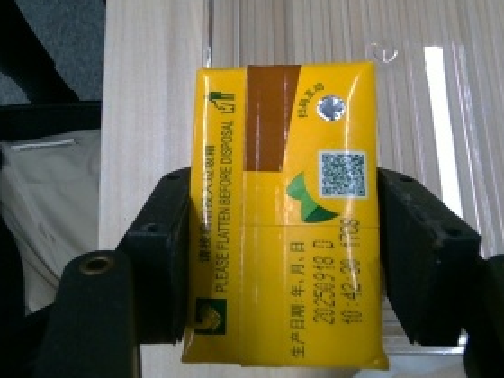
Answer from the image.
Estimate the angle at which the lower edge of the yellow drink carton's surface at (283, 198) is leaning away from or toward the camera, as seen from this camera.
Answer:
8° toward
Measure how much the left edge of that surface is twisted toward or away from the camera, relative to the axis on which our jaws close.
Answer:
6° away
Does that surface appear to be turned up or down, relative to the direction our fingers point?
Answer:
up
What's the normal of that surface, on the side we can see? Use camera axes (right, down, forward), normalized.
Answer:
(-0.09, -0.16, -0.98)
